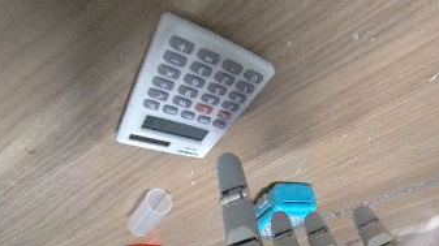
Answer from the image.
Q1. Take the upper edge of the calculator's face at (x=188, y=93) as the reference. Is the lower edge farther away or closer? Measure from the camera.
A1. farther away

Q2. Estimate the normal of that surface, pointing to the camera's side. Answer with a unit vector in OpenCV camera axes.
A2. [0.11, 0.82, -0.56]

